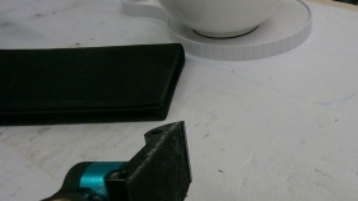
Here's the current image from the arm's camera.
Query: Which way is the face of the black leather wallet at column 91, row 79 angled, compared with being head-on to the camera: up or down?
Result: Up.
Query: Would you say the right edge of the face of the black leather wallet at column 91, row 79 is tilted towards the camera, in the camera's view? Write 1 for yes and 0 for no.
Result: 1
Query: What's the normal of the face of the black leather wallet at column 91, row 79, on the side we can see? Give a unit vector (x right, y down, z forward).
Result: (-0.24, -0.75, -0.61)
